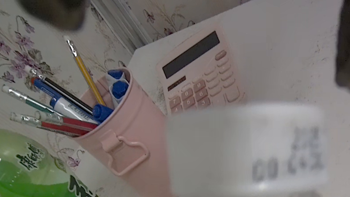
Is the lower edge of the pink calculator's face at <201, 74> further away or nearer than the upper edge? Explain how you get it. Normal (right, down, forward): x=-0.58, y=-0.62, z=-0.52
Result: nearer
